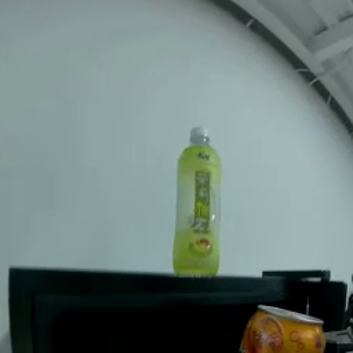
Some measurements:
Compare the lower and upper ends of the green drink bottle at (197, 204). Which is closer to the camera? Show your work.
Ends: lower (195, 275); upper (198, 127)
Axis, upper to lower (right, down, forward): [-0.04, 0.90, -0.43]
Result: lower
